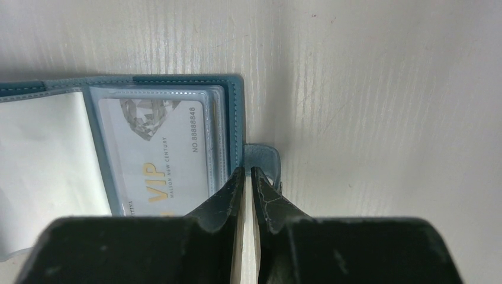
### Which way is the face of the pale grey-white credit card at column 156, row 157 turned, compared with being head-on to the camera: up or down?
Down.

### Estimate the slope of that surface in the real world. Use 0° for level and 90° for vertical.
1 deg.

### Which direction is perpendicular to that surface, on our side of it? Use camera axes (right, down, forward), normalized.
(-0.05, 0.40, -0.92)

